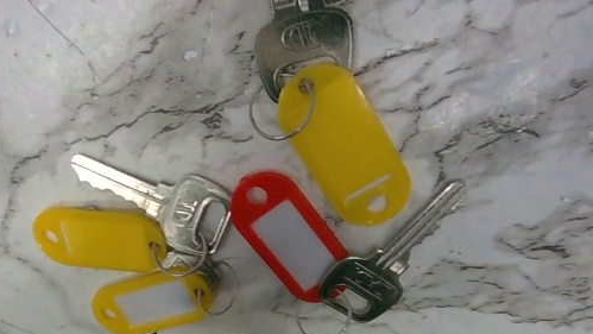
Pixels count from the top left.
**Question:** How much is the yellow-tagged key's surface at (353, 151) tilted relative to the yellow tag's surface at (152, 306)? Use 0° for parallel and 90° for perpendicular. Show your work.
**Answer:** Normal (right, down, forward): x=-0.02, y=0.33, z=-0.94
Other normal: x=-0.08, y=0.33, z=-0.94
Result: 4 deg

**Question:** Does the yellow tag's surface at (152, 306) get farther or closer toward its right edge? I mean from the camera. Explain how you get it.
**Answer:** Normal (right, down, forward): x=-0.08, y=0.33, z=-0.94
Result: closer

